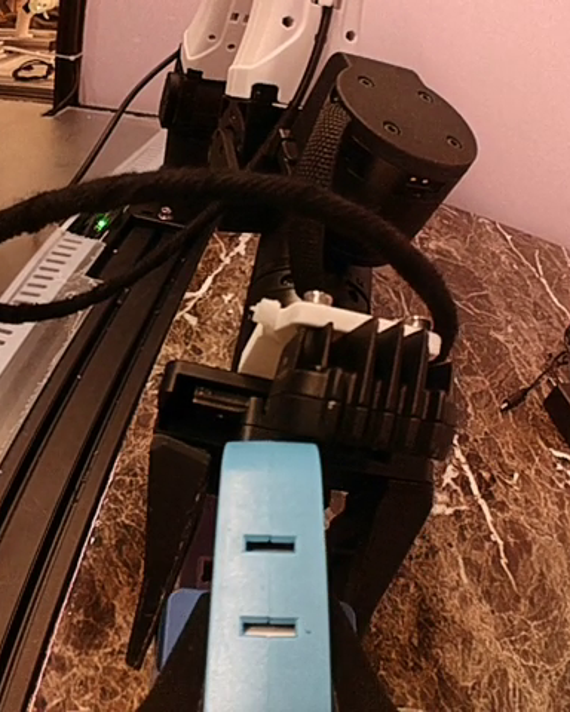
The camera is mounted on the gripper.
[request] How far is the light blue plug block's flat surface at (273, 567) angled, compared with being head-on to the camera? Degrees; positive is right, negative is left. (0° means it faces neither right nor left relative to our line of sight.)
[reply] 1
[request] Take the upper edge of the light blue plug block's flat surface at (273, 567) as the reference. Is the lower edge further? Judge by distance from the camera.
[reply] No.
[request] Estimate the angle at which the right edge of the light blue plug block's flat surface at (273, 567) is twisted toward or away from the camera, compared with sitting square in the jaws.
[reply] 1 deg away from the camera.
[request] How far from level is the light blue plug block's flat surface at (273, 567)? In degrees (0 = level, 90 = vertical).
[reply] 11 deg.
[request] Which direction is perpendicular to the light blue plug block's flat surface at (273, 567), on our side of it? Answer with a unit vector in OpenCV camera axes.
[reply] x=0.04, y=-0.72, z=-0.69
